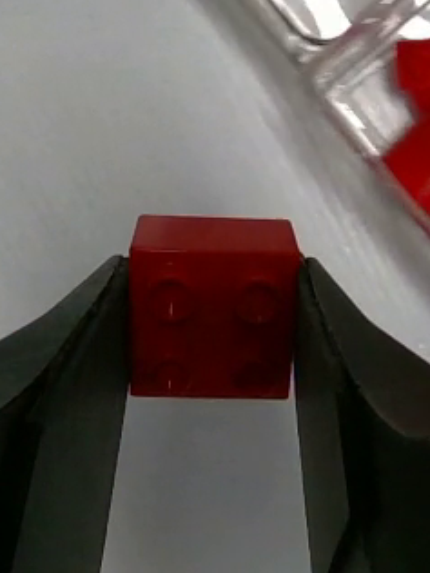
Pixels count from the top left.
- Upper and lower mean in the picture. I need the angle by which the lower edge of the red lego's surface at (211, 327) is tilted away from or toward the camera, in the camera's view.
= away by 22 deg
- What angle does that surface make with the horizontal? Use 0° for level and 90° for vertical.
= 12 deg
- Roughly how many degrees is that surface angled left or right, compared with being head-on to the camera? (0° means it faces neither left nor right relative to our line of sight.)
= right by 1 deg
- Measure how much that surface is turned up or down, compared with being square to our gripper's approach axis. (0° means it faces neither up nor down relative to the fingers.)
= up by 39 deg
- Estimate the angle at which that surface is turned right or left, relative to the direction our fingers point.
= right by 5 deg
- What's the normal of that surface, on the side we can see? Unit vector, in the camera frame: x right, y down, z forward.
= [0.02, 0.33, -0.95]
